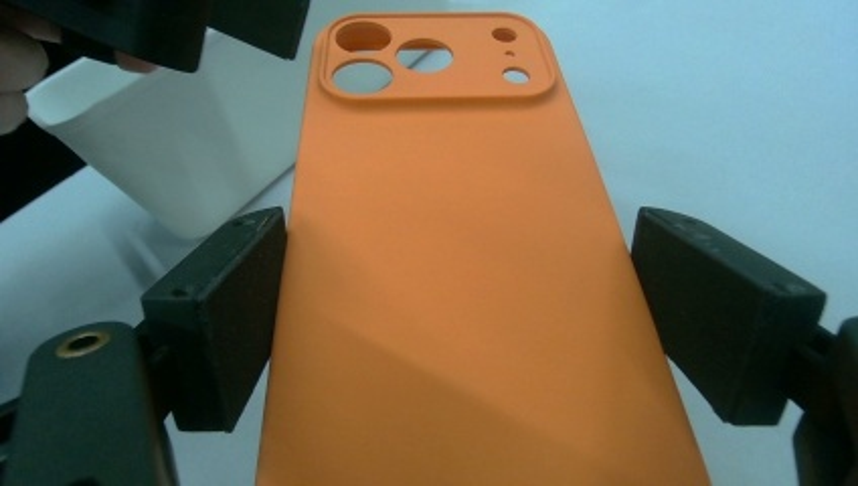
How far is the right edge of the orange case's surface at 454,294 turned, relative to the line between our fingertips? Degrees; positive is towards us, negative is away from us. 1
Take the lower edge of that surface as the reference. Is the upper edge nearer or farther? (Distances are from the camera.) Farther
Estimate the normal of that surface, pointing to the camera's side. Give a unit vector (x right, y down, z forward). [-0.01, -0.52, -0.86]
